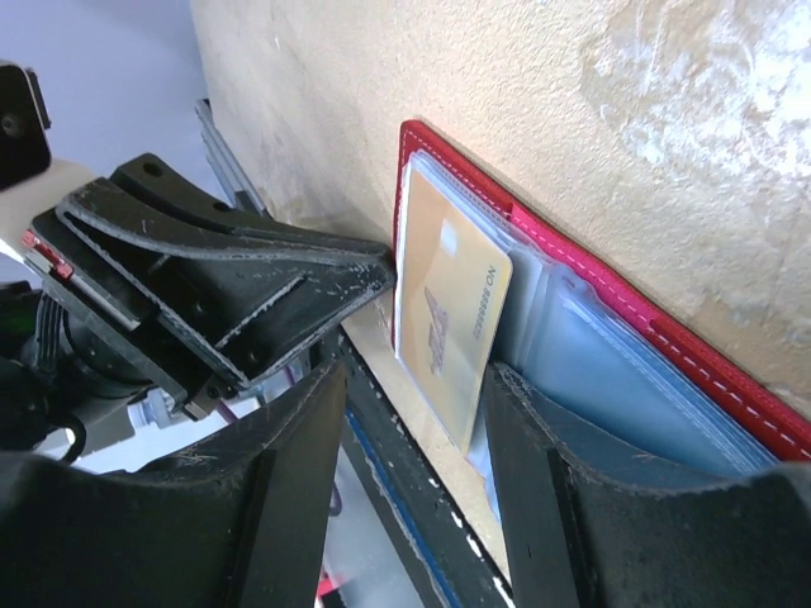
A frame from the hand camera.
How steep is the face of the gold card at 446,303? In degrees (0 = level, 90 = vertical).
2 degrees
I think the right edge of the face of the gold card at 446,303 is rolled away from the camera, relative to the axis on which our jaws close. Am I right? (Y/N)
N
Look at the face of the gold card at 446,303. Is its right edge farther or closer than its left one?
closer
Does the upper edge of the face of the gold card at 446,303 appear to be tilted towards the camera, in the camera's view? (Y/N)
Y
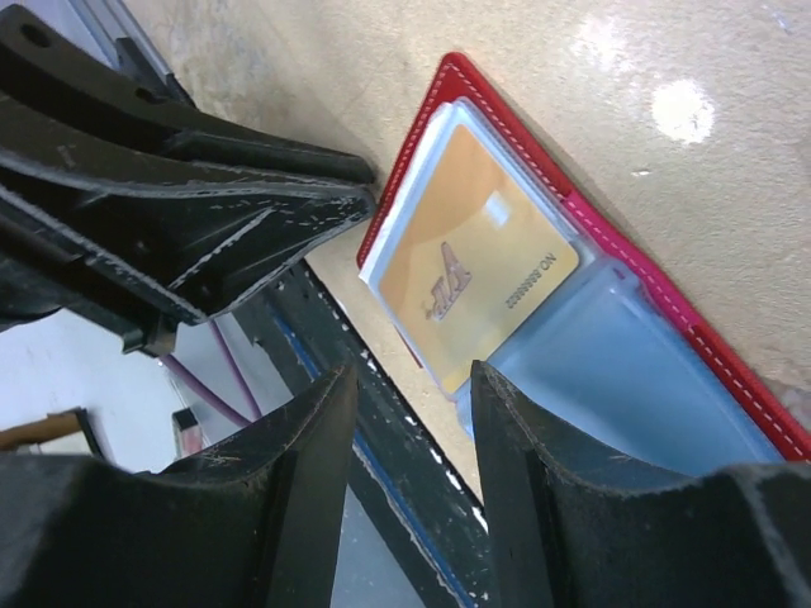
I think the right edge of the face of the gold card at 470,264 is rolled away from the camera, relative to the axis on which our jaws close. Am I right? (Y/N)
N
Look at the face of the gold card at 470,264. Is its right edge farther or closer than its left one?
closer
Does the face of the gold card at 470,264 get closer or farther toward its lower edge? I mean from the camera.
farther
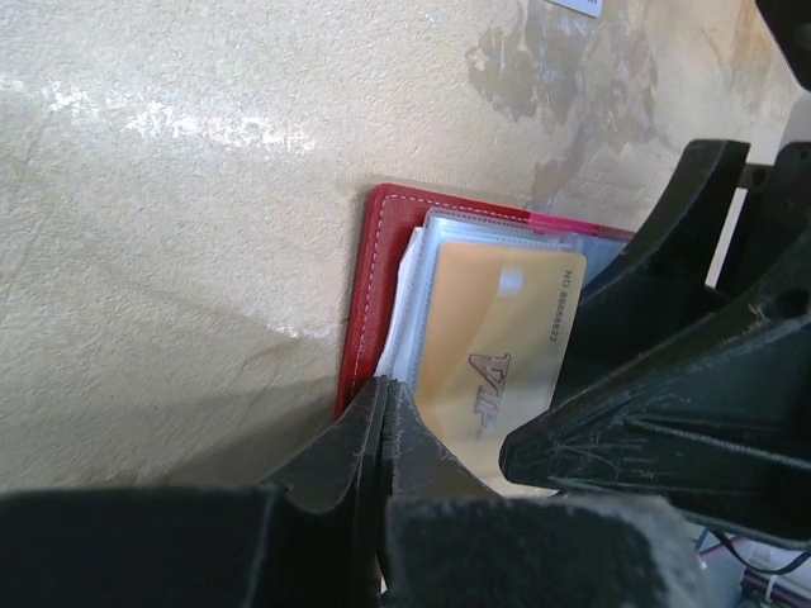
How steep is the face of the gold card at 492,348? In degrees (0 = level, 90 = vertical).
20 degrees
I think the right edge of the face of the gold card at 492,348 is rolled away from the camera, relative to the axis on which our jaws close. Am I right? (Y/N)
Y
